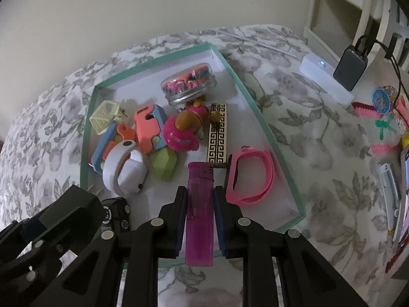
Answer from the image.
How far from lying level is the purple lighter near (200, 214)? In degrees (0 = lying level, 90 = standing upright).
2 deg
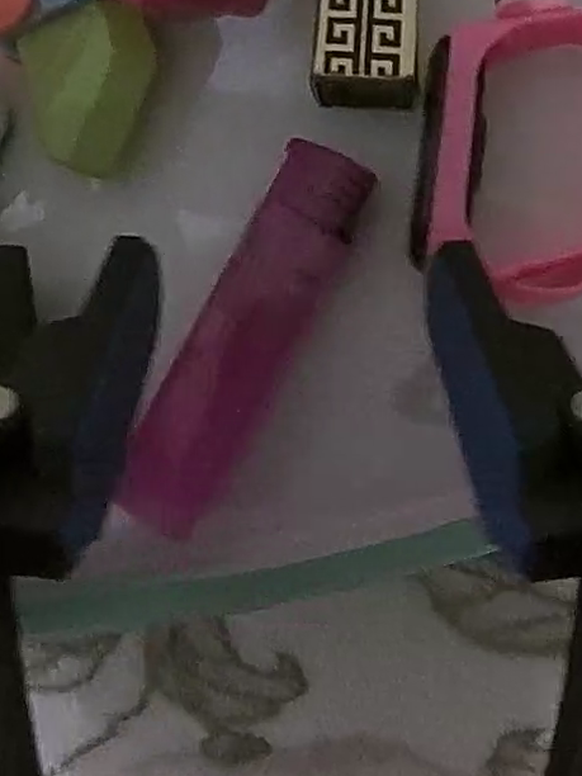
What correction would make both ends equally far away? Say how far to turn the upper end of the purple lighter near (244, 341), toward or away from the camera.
Turn it 4 deg away from the camera
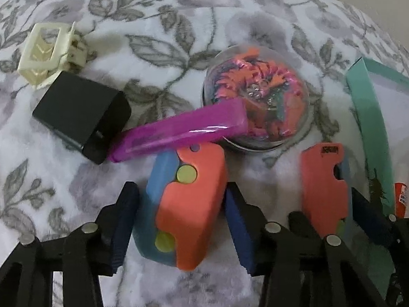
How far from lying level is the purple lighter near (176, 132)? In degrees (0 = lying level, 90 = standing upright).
26 deg
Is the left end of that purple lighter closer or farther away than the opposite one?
Farther away
